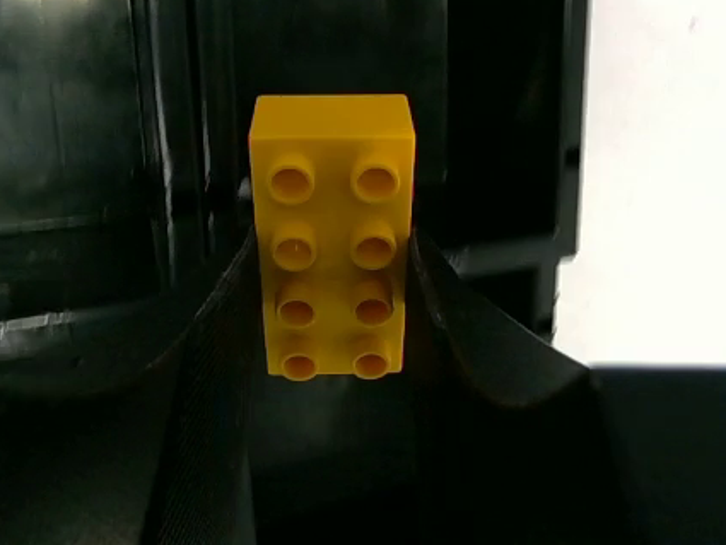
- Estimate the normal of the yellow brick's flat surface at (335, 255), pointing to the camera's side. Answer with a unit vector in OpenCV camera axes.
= x=0.01, y=0.60, z=-0.80
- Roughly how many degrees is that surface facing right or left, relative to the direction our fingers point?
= right by 1°
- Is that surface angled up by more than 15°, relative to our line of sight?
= no
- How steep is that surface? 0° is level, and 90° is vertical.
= 24°
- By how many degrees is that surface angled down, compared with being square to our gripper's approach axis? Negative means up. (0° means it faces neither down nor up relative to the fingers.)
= -23
